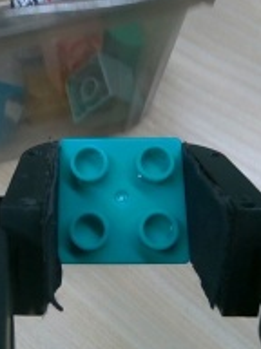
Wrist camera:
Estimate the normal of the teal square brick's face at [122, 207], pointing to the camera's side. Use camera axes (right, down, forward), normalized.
x=0.11, y=-0.16, z=-0.98

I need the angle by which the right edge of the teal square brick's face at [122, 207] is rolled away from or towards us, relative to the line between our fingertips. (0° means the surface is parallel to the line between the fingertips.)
0 degrees

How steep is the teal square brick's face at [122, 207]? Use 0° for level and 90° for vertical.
13 degrees

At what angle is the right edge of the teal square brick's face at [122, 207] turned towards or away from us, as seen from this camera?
away from us by 5 degrees

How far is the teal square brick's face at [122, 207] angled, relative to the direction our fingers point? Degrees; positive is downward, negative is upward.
-31

